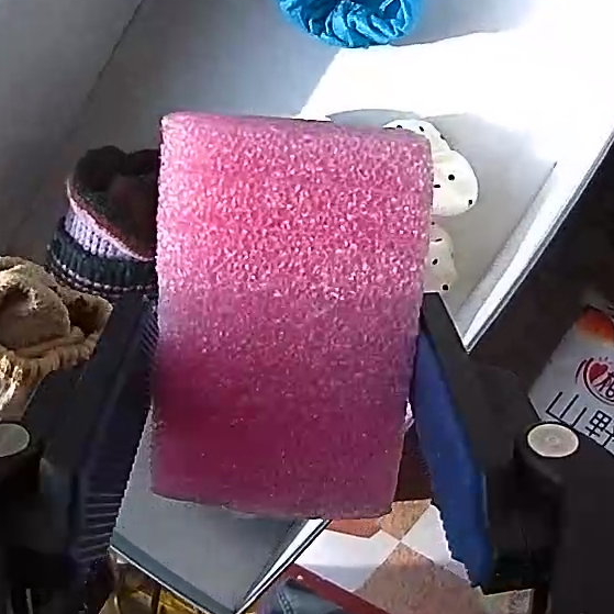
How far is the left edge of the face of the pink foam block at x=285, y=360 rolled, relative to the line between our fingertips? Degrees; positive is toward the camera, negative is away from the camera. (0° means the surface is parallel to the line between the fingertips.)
-3
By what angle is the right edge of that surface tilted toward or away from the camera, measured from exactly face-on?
3° toward
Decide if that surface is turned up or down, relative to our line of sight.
down
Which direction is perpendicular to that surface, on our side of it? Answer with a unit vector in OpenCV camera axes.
[-0.02, 0.27, -0.96]
